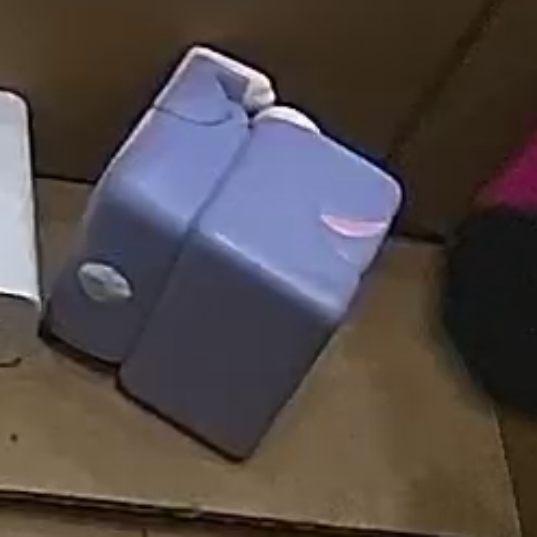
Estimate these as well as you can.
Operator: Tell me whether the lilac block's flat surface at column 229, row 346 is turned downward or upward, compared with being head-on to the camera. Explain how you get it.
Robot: Normal (right, down, forward): [-0.30, 0.58, -0.75]
Result: Downward.
